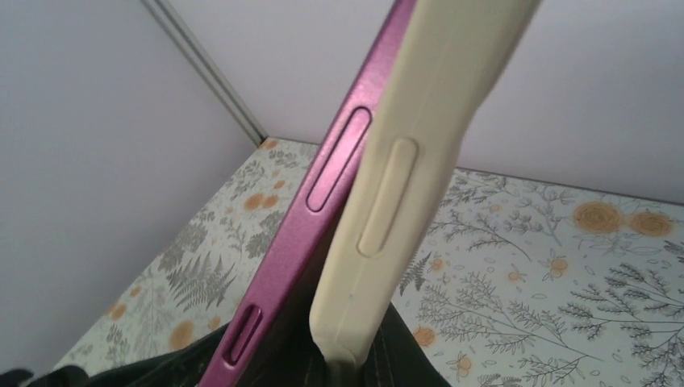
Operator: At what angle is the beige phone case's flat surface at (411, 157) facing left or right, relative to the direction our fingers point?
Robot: Left by 11 degrees.
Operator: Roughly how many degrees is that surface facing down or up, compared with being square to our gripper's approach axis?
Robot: Up by 4 degrees.
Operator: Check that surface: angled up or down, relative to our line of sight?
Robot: Down.
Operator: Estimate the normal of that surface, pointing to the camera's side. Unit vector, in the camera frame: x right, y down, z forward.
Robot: x=-0.21, y=0.35, z=-0.91
